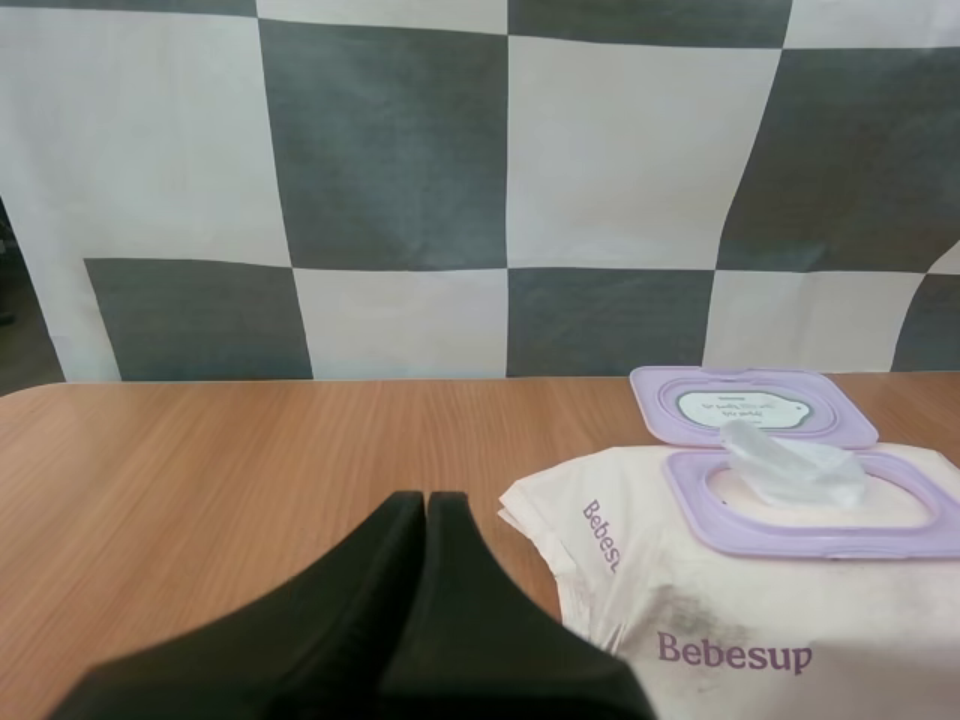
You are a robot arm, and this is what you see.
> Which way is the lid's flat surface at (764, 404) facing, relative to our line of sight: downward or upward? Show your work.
Normal (right, down, forward): (-0.02, -0.84, -0.54)
Result: Upward.
